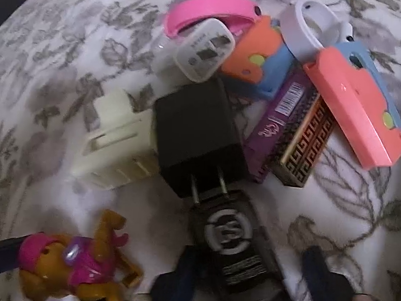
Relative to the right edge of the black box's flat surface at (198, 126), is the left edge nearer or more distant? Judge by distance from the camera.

More distant

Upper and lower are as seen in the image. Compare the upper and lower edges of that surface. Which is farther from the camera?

Upper

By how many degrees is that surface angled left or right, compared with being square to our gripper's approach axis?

11 deg left

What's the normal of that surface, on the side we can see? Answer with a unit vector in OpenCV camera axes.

(-0.29, -0.57, -0.76)

